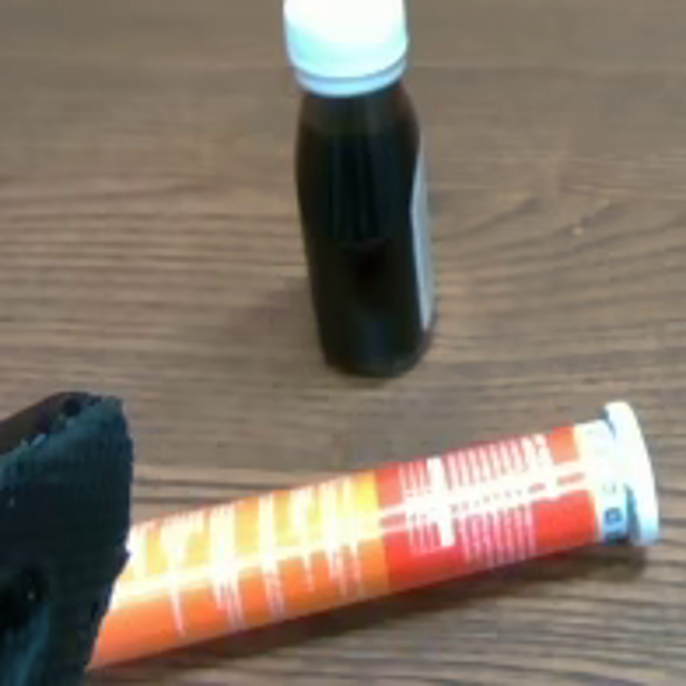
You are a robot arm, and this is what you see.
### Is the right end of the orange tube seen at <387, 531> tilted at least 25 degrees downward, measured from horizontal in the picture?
no

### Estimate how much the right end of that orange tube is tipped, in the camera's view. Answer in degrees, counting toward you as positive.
3

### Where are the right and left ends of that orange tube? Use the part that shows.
<649, 468> and <88, 602>

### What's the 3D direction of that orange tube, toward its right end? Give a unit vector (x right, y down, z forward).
(0.98, -0.17, -0.06)

